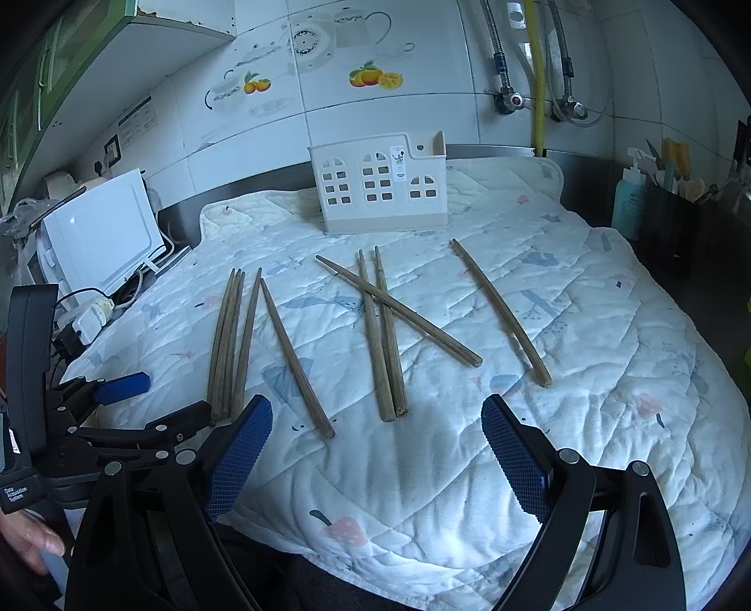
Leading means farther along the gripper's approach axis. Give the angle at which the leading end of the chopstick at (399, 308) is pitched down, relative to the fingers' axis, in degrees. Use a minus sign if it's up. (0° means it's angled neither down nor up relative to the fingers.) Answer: -17
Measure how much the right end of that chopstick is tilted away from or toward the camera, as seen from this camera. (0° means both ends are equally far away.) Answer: 48° toward
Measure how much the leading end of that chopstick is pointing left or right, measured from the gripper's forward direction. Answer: 36° left
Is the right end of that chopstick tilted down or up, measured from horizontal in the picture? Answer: Down
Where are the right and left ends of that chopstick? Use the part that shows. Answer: (481, 364) and (317, 254)
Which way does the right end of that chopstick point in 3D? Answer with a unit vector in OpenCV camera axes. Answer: [0.57, 0.41, -0.72]
